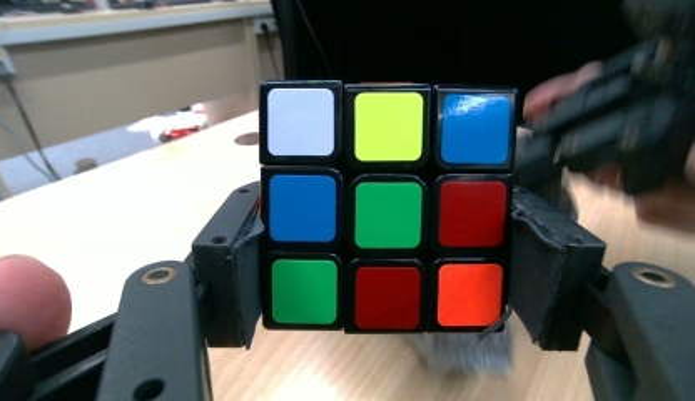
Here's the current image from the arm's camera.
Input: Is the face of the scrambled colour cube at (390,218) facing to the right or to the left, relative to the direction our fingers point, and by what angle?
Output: 1 degree to the left
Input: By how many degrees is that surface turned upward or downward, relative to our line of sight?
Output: 7 degrees downward
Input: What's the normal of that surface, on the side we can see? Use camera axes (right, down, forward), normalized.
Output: (0.00, 0.08, -1.00)
